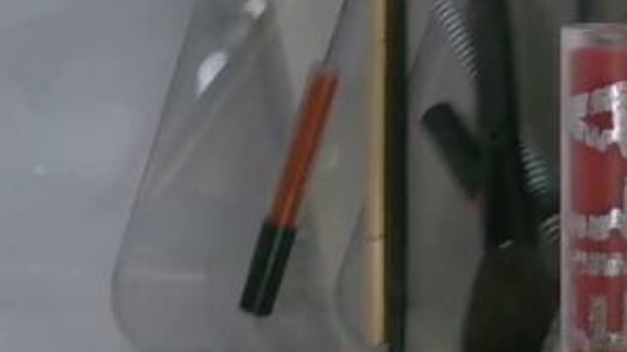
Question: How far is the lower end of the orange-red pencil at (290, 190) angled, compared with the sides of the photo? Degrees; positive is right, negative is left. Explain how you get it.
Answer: Ends: lower (253, 315); upper (327, 65)
Result: -16

